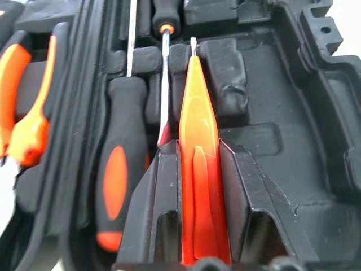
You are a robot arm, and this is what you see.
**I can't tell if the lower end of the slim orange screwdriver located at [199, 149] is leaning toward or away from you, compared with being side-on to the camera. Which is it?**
toward me

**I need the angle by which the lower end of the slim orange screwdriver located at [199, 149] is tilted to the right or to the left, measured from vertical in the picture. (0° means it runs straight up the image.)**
3° to the right

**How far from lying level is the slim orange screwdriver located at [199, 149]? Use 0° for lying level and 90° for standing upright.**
5°

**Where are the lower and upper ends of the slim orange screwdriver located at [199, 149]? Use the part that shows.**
[206, 264] and [193, 39]

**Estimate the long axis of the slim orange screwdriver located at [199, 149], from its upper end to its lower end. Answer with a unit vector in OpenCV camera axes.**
[0.01, 0.86, -0.50]

